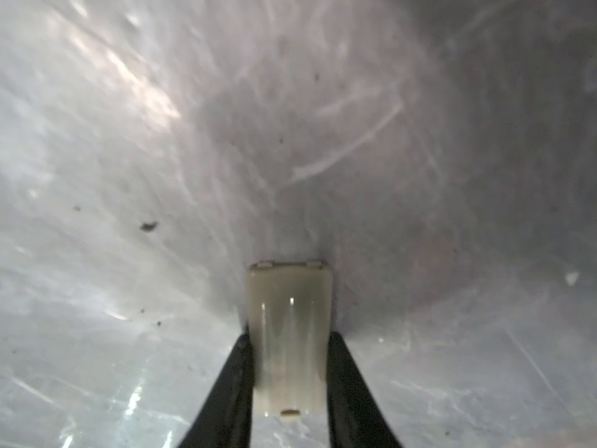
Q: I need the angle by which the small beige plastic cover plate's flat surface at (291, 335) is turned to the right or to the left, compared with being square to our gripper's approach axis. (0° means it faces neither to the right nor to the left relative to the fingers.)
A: 2 degrees to the right
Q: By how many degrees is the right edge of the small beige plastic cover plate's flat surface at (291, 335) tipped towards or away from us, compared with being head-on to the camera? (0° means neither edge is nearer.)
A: 5 degrees away from us
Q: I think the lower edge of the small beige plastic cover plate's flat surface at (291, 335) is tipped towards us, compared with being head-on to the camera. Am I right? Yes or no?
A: no
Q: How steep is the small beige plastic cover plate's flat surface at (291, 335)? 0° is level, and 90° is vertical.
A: 14 degrees
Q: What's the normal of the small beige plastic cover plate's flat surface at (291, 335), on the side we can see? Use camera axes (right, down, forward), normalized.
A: (0.08, 0.45, -0.89)
